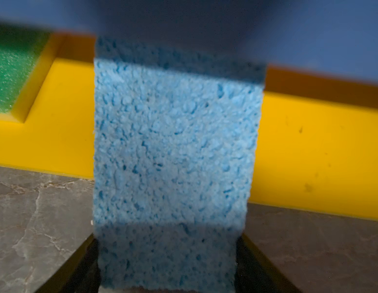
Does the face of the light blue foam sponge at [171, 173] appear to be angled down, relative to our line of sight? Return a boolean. true
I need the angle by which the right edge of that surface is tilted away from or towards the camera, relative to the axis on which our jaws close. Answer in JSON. {"direction": "towards", "degrees": 1}
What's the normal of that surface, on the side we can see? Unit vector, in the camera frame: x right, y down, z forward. [0.14, 0.12, -0.98]
